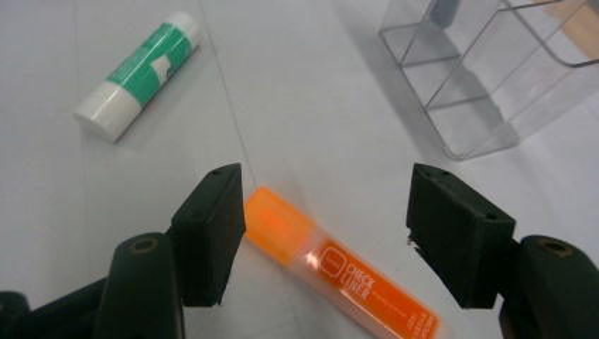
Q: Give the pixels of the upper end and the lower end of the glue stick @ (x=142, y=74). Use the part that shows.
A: (x=193, y=20) and (x=89, y=131)
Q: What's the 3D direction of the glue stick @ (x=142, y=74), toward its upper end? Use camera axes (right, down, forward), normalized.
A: (0.41, -0.81, 0.43)
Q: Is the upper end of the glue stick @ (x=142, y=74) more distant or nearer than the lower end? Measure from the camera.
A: more distant
